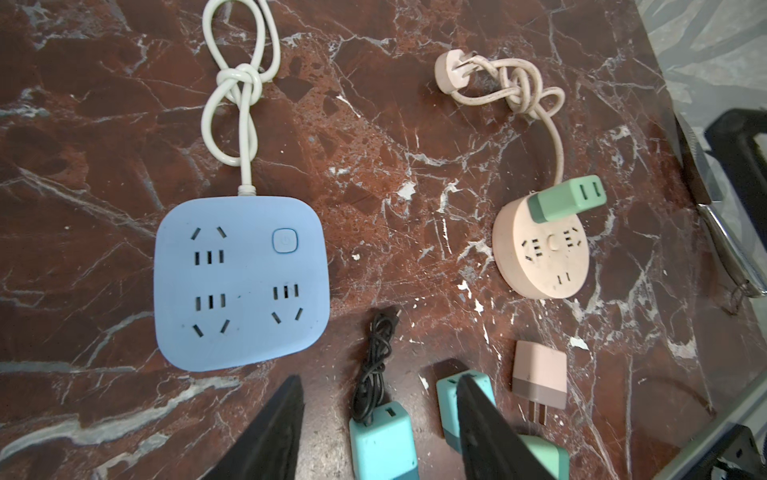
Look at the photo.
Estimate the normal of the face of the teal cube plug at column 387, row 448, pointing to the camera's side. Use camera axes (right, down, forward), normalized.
[0.35, -0.14, -0.93]
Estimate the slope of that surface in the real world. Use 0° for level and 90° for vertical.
3 degrees
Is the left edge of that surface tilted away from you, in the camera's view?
no
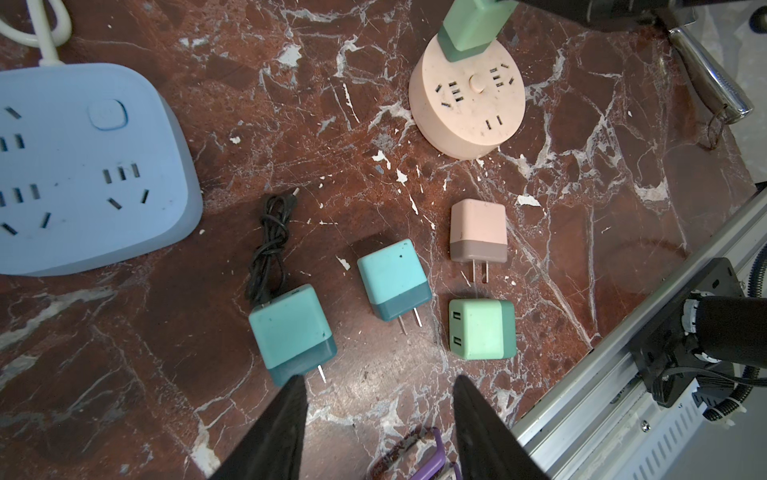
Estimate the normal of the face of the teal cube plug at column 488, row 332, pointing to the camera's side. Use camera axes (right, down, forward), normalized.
[0.25, -0.13, -0.96]
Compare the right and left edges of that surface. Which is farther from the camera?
the right edge
